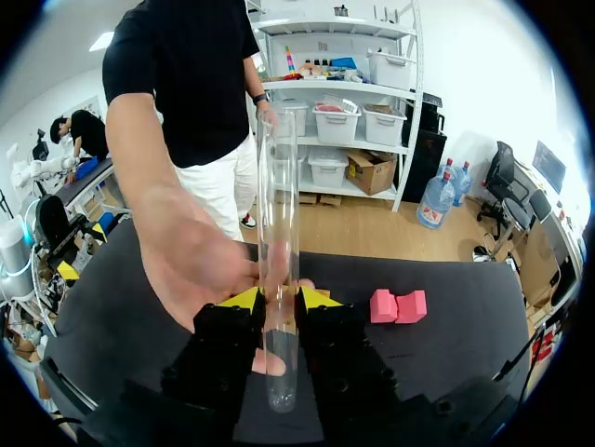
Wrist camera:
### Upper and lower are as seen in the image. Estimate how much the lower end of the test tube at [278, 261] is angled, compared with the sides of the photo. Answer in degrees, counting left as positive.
-1

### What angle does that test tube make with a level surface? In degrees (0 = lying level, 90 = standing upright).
46°

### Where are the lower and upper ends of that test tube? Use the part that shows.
[282, 412] and [277, 107]

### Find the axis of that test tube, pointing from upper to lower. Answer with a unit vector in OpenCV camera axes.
(0.01, 1.00, -0.01)

